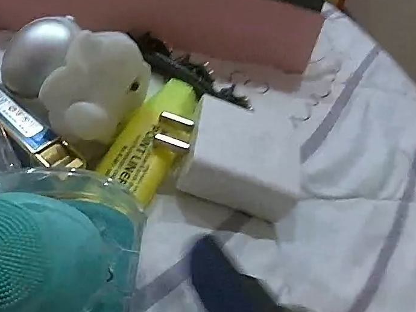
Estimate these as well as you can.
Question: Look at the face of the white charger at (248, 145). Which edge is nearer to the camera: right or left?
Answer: Left.

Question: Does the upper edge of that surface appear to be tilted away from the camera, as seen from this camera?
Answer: Yep.

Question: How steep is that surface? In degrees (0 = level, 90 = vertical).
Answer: 8 degrees.

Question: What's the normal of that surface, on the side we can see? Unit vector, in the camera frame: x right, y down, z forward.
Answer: [0.35, -0.55, -0.76]

